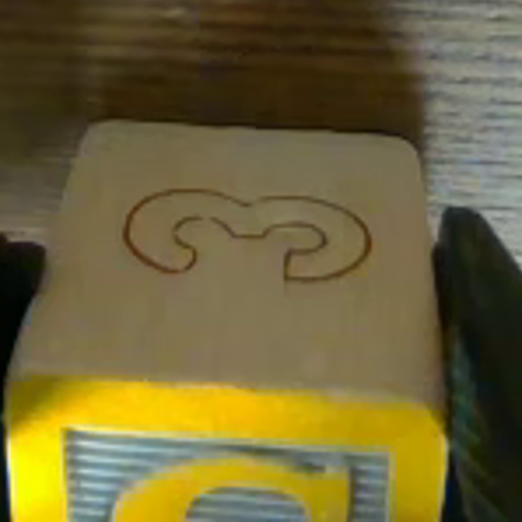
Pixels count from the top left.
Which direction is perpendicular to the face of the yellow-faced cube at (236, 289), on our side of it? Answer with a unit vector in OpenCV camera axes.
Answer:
x=0.01, y=-0.72, z=-0.69
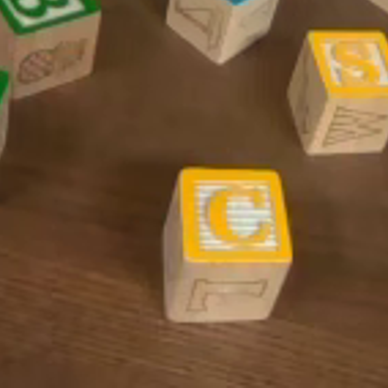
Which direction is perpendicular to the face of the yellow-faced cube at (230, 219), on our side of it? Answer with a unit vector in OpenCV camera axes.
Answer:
x=0.16, y=-0.57, z=-0.80
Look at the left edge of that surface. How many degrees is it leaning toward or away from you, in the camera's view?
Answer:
toward by 13 degrees
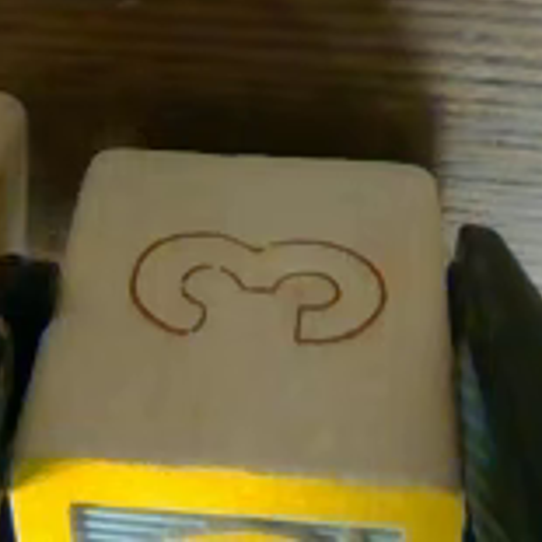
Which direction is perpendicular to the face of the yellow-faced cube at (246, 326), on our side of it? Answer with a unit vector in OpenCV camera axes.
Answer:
x=0.02, y=-0.62, z=-0.78
